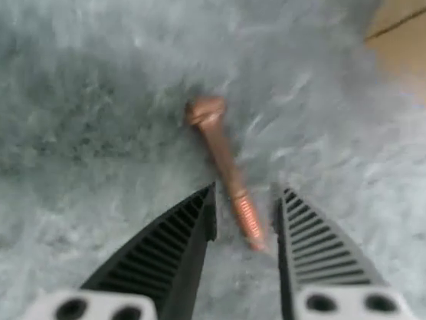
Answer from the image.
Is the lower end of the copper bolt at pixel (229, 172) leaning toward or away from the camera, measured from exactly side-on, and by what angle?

away by 6 deg

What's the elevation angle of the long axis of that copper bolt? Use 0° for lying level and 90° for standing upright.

0 deg

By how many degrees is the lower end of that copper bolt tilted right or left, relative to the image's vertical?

right by 22 deg

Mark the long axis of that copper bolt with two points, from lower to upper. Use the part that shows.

(261, 252) and (198, 96)

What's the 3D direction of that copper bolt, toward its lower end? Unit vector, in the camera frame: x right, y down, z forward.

x=0.38, y=0.93, z=0.04

